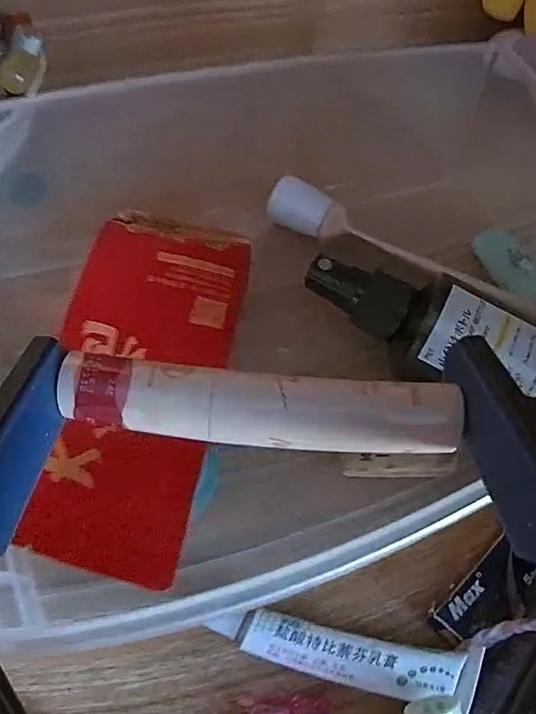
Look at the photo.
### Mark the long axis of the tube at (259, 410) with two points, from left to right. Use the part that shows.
(57, 378) and (463, 423)

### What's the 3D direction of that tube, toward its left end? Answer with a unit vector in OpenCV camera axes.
x=-0.99, y=-0.11, z=0.01

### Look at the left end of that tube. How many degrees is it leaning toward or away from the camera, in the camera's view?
Away from the camera by 1 deg

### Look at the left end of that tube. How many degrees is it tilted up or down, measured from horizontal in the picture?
Up by 6 deg

